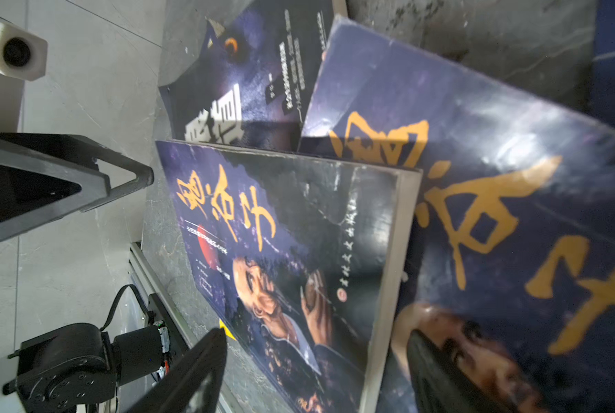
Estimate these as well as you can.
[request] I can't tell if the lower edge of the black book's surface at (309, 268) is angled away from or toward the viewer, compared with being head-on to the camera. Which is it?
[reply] Away
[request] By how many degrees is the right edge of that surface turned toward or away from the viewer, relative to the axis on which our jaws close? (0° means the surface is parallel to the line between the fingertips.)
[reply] 43° toward
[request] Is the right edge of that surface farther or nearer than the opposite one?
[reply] Nearer
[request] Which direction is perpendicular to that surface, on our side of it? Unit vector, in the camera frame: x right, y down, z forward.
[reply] x=-0.70, y=0.19, z=-0.69
